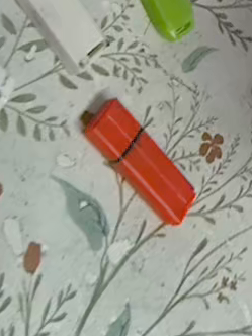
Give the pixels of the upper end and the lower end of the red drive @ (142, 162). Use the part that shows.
(96, 109) and (188, 214)
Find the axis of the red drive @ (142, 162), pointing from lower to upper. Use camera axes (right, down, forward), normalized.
[-0.64, -0.70, -0.32]
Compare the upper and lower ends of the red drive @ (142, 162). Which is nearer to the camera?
the upper end
